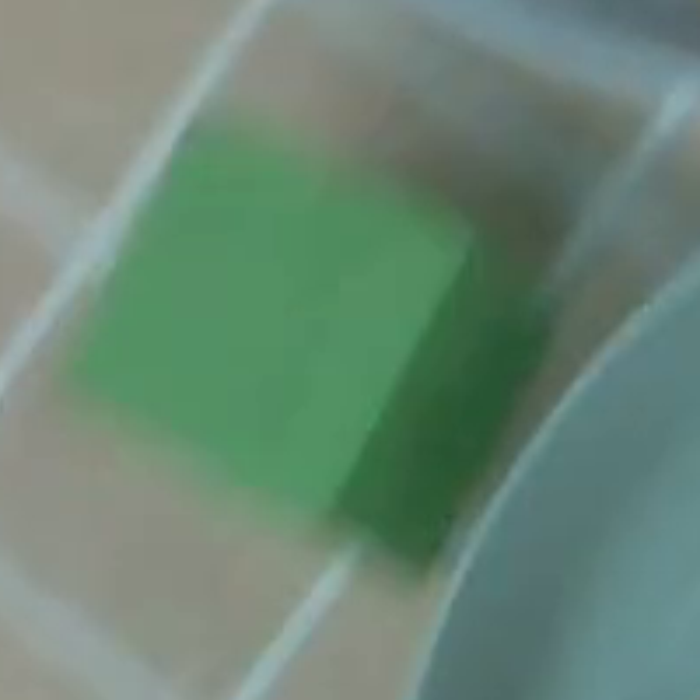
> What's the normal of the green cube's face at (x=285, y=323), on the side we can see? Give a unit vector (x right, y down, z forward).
[-0.32, -0.23, -0.92]
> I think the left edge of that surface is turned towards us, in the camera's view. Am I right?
no
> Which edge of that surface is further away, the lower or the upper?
upper
